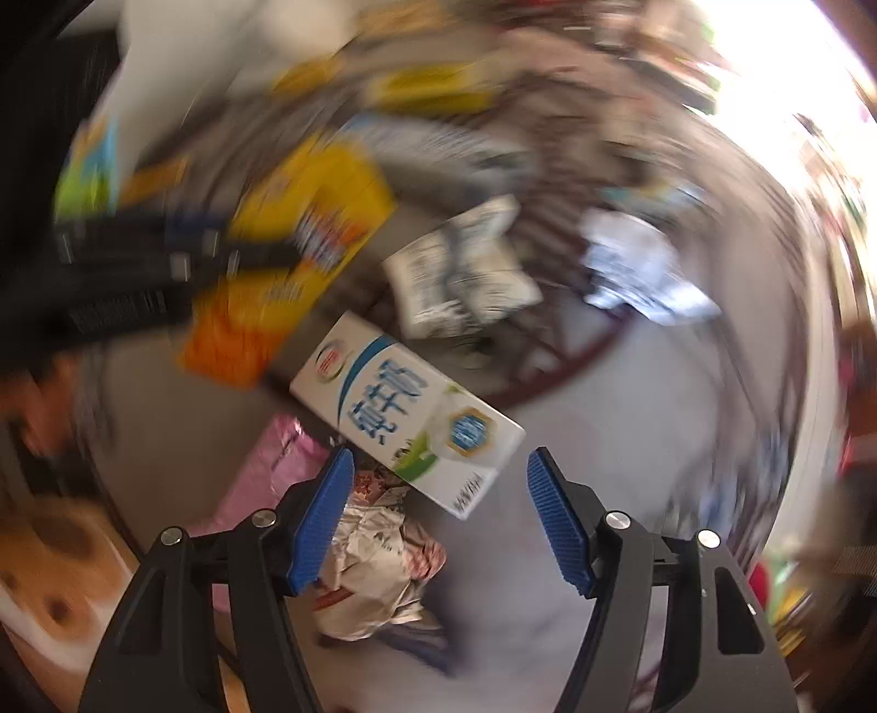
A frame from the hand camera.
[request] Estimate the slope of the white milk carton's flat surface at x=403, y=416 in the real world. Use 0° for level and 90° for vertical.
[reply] 2°
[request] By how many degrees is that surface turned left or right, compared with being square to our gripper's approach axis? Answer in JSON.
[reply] {"direction": "left", "degrees": 3}
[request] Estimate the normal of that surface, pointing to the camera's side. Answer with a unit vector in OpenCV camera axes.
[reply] [-0.04, -0.32, -0.95]
